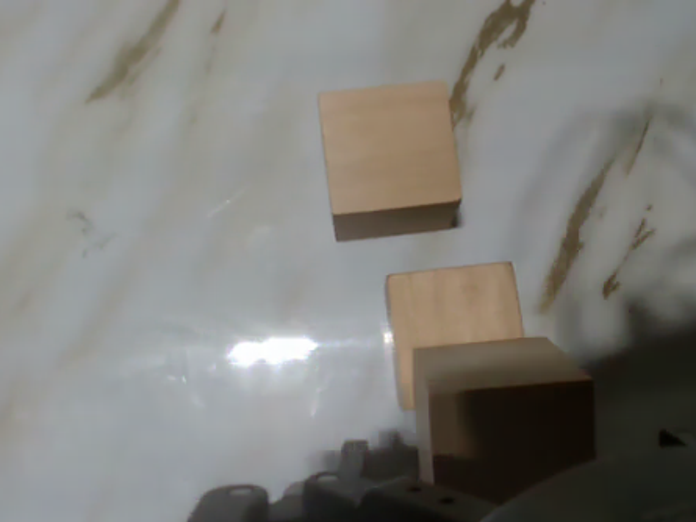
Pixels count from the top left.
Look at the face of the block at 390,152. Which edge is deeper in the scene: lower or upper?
the upper edge
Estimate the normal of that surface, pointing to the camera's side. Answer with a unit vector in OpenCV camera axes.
x=-0.01, y=-0.17, z=-0.99
